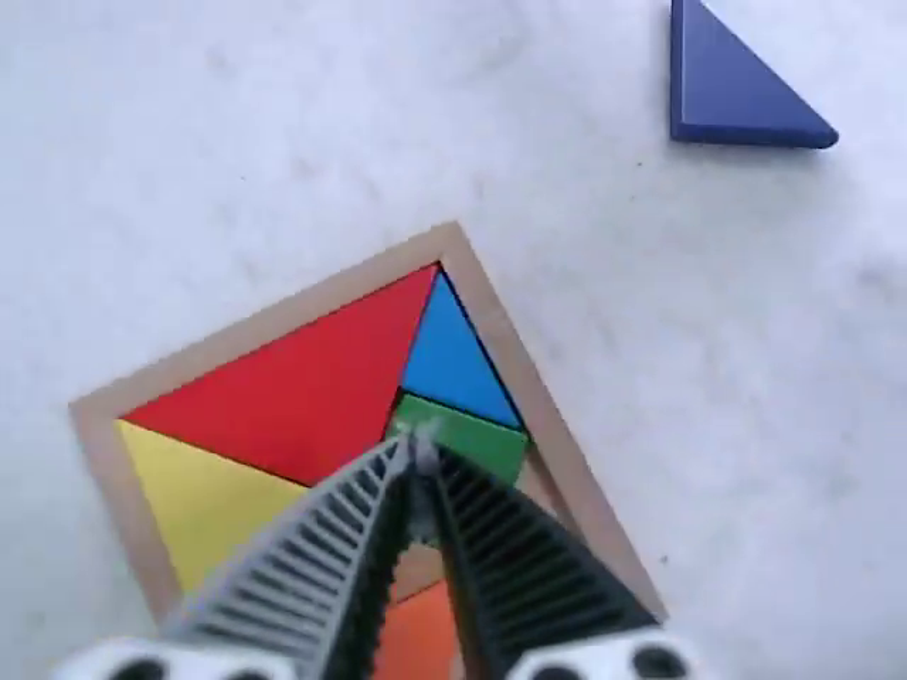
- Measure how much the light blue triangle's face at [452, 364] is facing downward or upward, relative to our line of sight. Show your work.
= Normal (right, down, forward): x=-0.01, y=-0.18, z=-0.98
Result: Up by 8°
